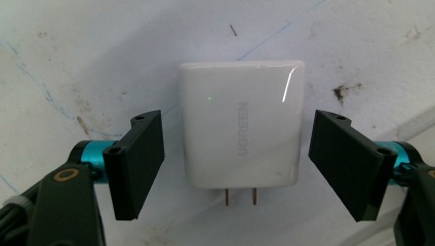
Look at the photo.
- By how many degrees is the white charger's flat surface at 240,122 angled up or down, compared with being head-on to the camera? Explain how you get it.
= Normal (right, down, forward): (-0.01, 0.23, -0.97)
Result: Down by 13 deg.
